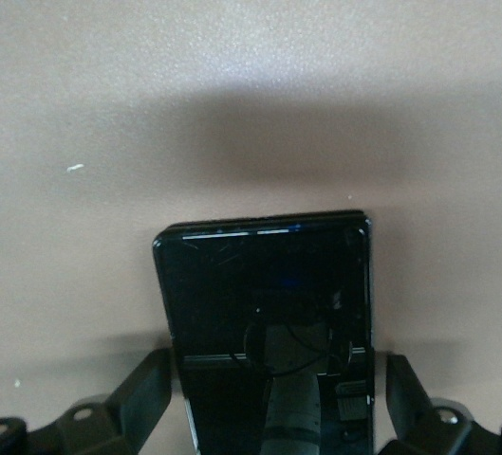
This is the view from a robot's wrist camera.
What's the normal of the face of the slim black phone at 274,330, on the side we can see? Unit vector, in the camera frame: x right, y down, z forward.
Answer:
(-0.13, 0.27, -0.95)
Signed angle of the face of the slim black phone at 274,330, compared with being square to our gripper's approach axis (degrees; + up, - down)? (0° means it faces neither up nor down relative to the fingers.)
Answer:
-9
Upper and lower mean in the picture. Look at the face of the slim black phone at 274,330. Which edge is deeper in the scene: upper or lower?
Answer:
lower
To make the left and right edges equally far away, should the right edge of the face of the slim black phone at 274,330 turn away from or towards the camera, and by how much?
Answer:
turn it away from the camera by 4°
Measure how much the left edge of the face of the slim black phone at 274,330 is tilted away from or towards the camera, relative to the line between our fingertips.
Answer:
0°
